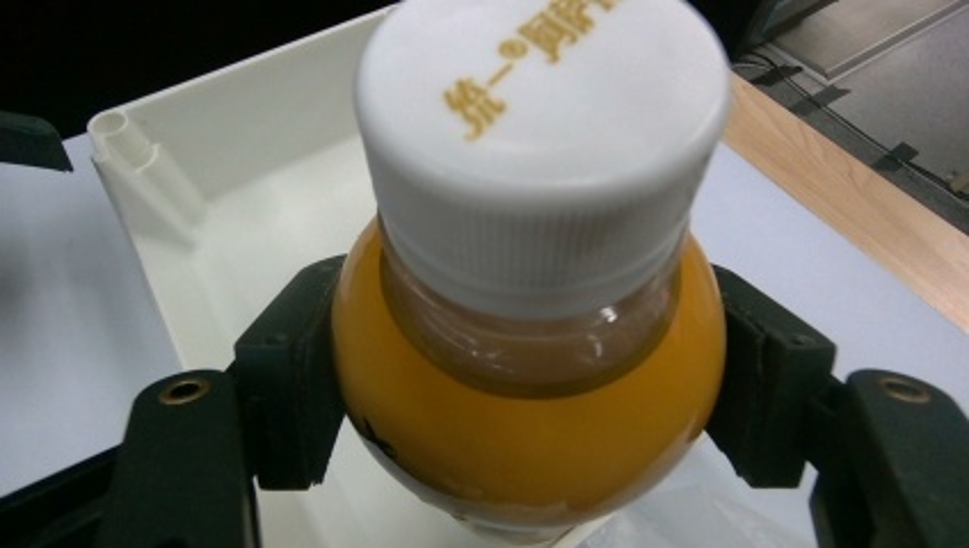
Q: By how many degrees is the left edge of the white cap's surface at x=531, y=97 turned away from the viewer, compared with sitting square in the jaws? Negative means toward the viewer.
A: 2
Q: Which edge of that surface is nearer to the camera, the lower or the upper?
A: lower
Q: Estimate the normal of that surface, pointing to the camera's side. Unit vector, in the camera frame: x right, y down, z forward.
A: x=-0.02, y=-0.42, z=-0.91
